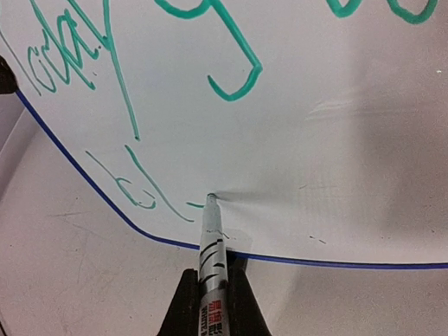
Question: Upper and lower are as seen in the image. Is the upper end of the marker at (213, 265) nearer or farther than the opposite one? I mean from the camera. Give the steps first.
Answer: Ends: upper (211, 194); lower (215, 335)
Axis, lower to upper (right, down, forward): x=-0.05, y=-0.40, z=0.92
Result: Farther.

